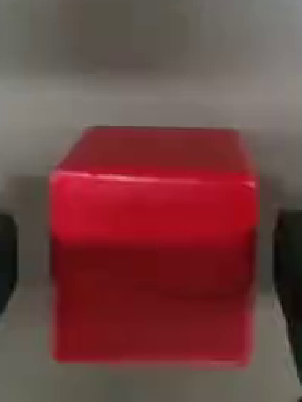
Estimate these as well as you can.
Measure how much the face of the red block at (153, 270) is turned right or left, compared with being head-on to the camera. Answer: left by 2°
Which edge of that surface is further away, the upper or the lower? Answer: the lower edge
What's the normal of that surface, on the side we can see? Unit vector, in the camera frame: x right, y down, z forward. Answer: (-0.04, 0.34, -0.94)
